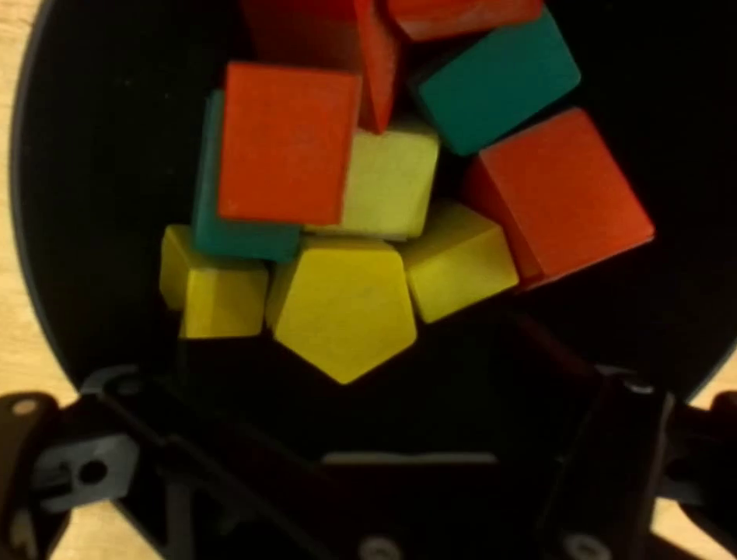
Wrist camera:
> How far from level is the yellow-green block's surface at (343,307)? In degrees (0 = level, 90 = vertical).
4 degrees
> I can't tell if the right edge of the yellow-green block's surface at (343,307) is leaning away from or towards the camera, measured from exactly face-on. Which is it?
Away
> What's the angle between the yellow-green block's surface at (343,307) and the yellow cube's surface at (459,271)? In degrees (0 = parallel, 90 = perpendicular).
1 degree
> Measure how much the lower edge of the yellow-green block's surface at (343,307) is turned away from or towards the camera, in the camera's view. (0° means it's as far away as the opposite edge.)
22 degrees away
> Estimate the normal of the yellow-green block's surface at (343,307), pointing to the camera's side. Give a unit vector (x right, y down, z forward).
[0.35, 0.32, -0.88]
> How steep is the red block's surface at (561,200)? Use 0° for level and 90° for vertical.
24 degrees
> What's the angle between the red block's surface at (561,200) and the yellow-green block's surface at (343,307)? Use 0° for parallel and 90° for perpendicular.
27 degrees
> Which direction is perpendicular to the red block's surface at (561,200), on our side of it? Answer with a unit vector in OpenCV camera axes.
[0.01, 0.01, -1.00]
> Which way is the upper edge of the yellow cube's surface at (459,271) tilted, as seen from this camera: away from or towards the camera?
Towards
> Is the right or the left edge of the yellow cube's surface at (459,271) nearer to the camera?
Left
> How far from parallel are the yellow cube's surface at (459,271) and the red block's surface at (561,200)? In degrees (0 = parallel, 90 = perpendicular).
28 degrees
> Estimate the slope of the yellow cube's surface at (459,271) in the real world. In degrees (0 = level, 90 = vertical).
4 degrees
